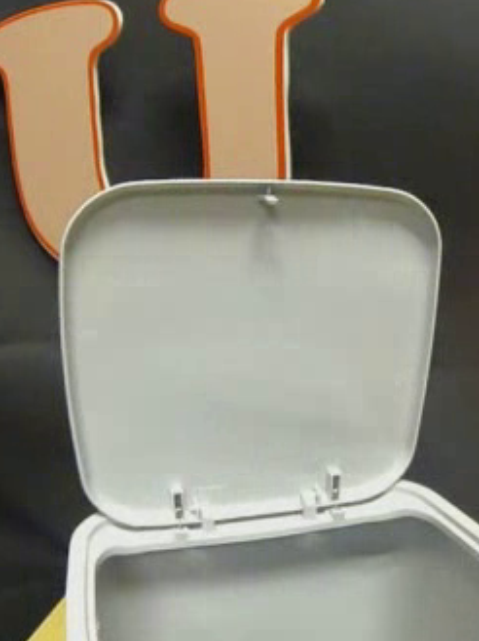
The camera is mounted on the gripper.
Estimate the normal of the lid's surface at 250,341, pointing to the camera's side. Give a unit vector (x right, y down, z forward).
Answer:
[0.25, 0.26, -0.93]
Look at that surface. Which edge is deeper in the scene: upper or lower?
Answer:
lower
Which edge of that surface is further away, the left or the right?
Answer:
right
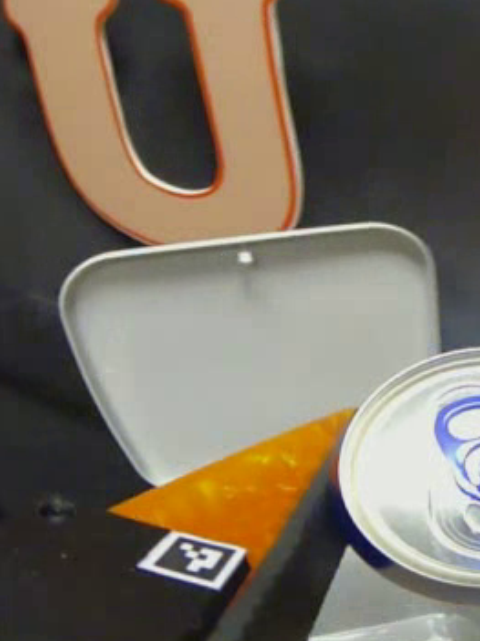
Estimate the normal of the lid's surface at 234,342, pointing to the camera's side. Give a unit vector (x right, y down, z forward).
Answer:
[0.16, 0.52, -0.84]
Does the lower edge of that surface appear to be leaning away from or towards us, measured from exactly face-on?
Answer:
away
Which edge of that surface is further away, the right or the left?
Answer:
right
